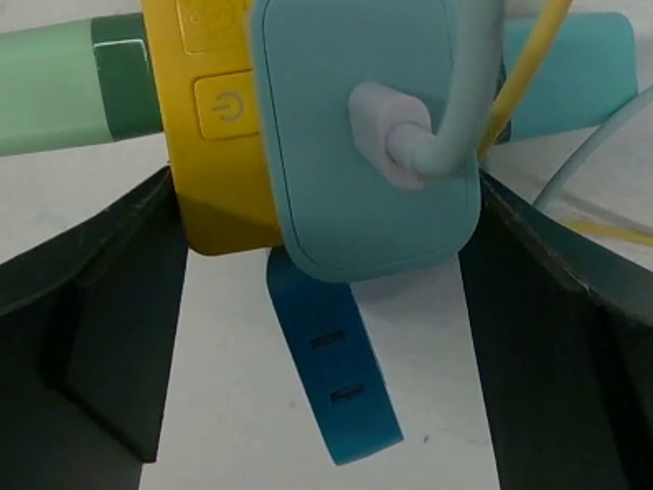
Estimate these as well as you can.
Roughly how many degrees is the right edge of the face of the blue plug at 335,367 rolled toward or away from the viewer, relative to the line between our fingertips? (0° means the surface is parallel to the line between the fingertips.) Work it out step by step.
Normal (right, down, forward): [0.03, 0.32, -0.95]
Line between the fingertips: [1.00, 0.00, -0.01]
Result: 2 degrees away from the viewer.

